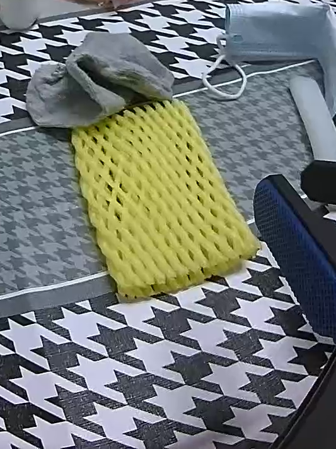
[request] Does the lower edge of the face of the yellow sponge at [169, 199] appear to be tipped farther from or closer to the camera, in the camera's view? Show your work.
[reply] Normal (right, down, forward): x=0.09, y=-0.53, z=-0.84
Result: Closer
